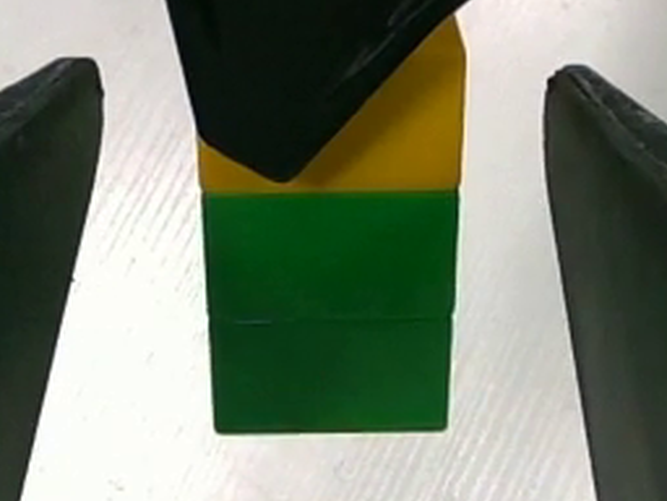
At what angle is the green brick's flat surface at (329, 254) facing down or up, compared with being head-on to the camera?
Down by 36 degrees
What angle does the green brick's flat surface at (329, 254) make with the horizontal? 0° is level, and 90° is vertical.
39 degrees
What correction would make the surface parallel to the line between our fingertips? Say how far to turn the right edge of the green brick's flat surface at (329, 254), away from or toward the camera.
Turn it toward the camera by 1 degree
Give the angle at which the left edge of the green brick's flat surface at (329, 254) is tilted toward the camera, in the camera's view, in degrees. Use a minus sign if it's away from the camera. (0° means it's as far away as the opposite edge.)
0
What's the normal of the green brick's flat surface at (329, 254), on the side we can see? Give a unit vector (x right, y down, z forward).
(0.01, 0.59, -0.81)
